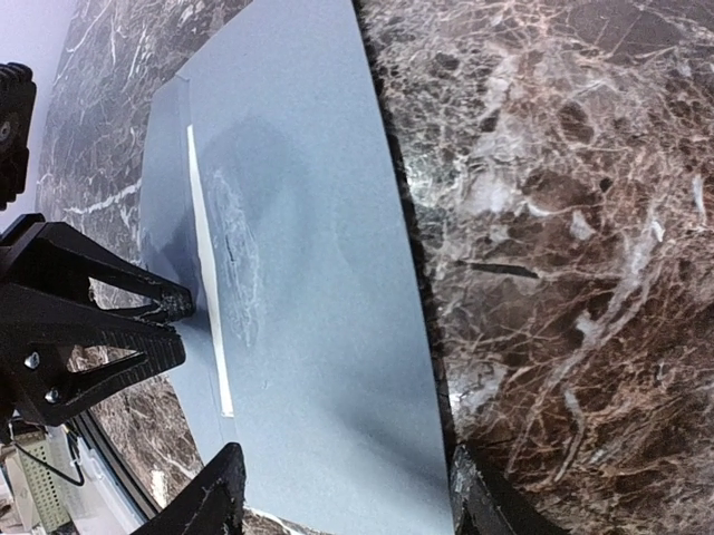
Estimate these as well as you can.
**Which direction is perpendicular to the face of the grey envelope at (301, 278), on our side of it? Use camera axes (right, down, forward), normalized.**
[-0.56, 0.03, -0.83]

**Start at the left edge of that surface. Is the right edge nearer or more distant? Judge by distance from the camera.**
Nearer

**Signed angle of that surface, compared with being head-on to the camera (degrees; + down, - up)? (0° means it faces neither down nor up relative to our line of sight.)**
4

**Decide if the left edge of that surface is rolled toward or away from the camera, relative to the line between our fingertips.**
Away

